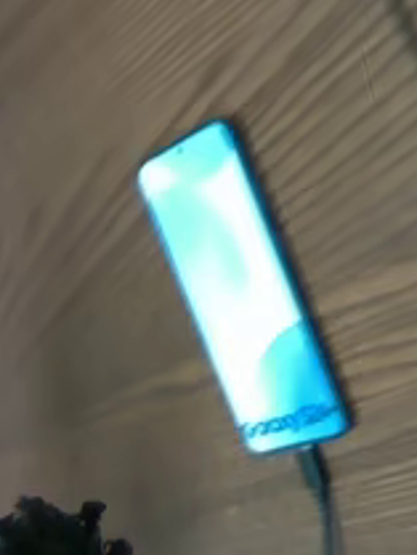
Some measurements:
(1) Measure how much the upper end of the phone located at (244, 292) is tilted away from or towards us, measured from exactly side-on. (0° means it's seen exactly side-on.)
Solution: Away by 1 degree.
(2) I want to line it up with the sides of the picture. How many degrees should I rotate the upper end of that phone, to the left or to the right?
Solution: Turn it right by 22 degrees.
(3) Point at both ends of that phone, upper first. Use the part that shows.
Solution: (181, 131) and (306, 449)
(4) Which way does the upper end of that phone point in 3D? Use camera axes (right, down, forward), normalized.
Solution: (-0.36, -0.93, 0.04)
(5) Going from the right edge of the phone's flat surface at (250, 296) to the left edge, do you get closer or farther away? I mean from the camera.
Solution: Farther away.
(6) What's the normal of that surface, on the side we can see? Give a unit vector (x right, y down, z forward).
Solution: (-0.75, 0.26, -0.60)
